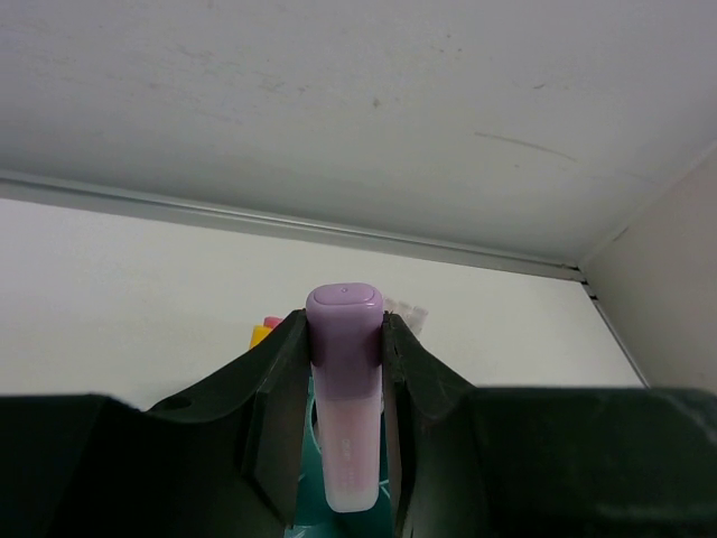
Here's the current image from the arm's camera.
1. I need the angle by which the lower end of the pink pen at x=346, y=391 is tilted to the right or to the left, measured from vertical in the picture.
3 deg right
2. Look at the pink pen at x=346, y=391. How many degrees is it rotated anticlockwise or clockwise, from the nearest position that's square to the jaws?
1 deg anticlockwise
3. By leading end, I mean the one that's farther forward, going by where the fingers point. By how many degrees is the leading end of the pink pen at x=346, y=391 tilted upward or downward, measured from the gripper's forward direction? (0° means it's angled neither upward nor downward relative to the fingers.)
70 deg up
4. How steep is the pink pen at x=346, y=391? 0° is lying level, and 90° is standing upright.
59 deg
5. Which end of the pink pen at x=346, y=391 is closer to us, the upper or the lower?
upper
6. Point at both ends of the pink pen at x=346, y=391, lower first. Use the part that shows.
x=352, y=511 and x=340, y=284
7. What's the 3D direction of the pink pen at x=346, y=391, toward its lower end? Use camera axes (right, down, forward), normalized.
[0.02, 0.86, 0.50]
